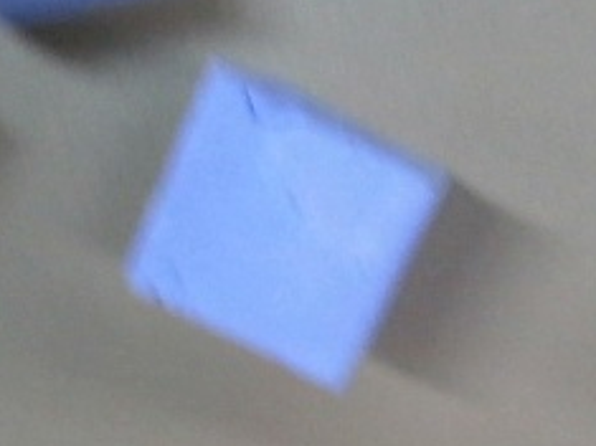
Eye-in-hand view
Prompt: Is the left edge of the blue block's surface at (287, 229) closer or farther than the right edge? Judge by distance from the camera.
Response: Farther

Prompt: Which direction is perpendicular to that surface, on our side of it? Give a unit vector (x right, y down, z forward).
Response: x=-0.23, y=0.07, z=-0.97

